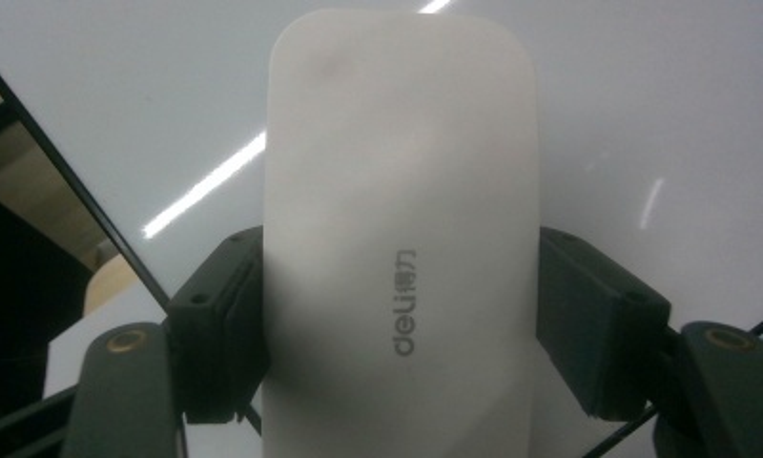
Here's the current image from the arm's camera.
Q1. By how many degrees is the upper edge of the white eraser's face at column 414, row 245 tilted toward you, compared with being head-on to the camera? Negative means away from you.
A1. 0

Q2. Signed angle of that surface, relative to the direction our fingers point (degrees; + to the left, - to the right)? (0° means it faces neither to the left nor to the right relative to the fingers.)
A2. -2

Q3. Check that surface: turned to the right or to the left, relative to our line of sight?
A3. Right.

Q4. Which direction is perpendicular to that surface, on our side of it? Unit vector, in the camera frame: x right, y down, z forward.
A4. (0.09, -0.04, -0.99)

